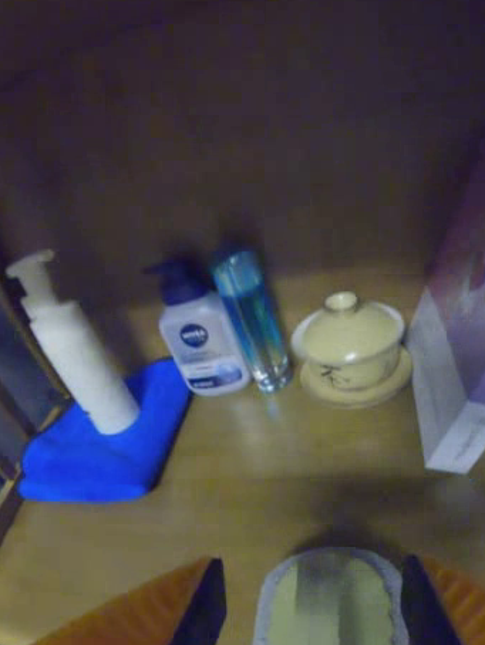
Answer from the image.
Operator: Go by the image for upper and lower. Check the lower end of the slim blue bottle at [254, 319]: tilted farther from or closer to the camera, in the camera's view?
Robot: farther
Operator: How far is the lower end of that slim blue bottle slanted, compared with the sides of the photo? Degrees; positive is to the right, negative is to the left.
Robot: 20
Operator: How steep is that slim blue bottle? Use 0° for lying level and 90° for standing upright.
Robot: 84°
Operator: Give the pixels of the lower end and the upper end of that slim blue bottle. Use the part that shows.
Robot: [280, 389] and [229, 249]
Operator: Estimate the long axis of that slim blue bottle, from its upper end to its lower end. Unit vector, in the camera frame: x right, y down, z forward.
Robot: (0.28, 0.80, 0.54)
